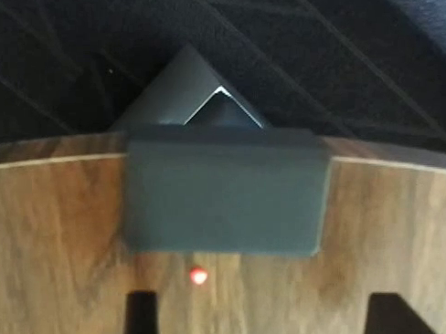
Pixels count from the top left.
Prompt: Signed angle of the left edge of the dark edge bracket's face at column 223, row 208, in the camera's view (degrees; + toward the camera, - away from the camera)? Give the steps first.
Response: Normal (right, down, forward): (0.12, 0.26, -0.96)
Result: 7

